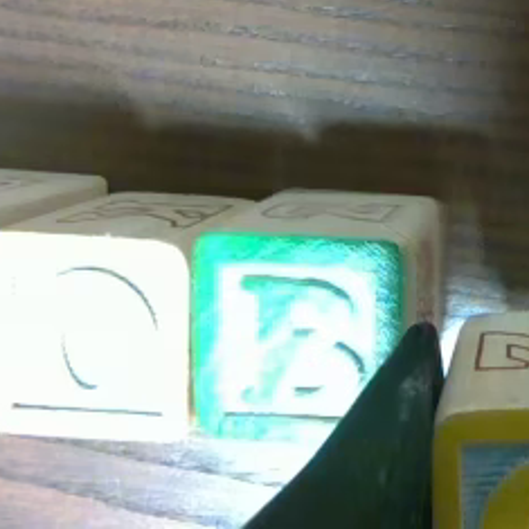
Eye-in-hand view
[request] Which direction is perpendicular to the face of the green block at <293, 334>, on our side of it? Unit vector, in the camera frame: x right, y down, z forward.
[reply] (-0.37, 0.28, -0.89)
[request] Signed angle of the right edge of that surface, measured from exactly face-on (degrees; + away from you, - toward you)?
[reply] -21
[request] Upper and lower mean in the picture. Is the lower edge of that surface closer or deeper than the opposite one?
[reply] deeper
